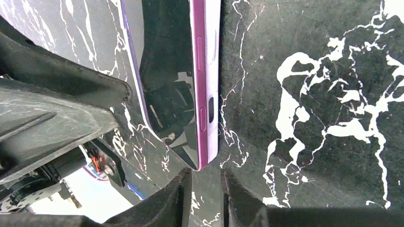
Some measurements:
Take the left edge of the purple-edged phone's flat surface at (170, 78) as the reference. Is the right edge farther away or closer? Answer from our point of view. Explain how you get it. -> Normal (right, down, forward): x=-0.73, y=0.39, z=-0.57
Result: closer
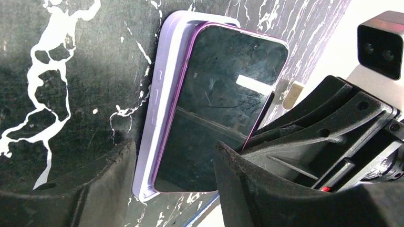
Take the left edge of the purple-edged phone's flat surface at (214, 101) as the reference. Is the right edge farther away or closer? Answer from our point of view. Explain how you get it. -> Normal (right, down, forward): x=0.32, y=0.54, z=-0.78
Result: farther away
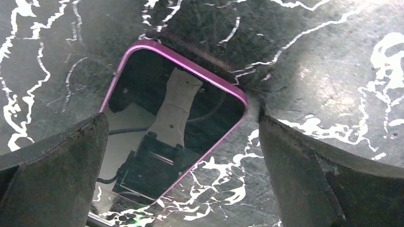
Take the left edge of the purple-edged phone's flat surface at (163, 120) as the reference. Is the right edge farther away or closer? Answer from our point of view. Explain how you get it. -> Normal (right, down, forward): x=-0.14, y=0.69, z=-0.72
Result: closer
